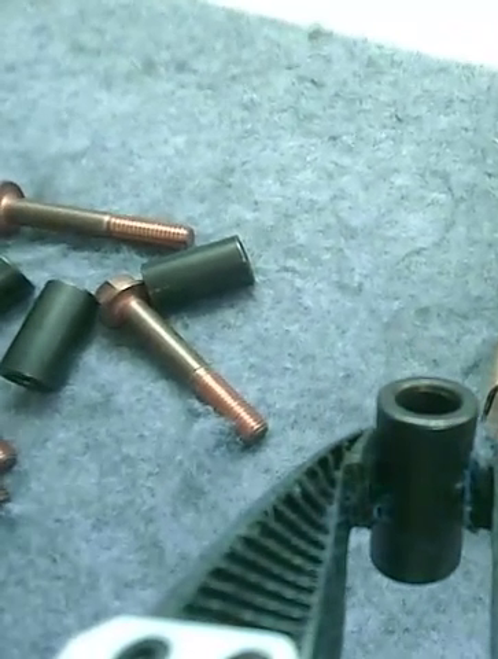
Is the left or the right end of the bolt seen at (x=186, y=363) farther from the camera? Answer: The left end.
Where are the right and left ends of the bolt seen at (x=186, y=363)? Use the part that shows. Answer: (x=263, y=437) and (x=102, y=283)
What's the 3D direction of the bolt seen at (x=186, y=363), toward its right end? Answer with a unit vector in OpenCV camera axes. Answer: [0.66, 0.64, -0.40]
